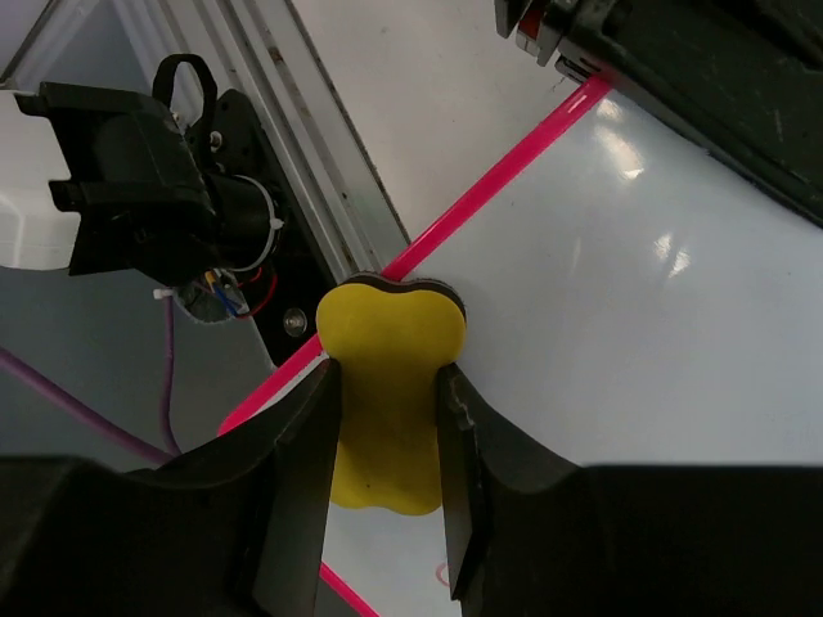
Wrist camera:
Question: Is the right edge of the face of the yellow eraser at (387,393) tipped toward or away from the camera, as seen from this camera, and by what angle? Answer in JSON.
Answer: {"direction": "toward", "degrees": 7}

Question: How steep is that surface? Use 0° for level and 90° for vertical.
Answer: 27 degrees.

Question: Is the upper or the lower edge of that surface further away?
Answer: Lower.

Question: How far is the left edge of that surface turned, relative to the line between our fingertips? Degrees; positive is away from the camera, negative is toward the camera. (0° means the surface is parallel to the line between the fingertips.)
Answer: 4

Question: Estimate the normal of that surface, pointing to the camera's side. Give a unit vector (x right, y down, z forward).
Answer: x=-0.07, y=0.28, z=-0.96

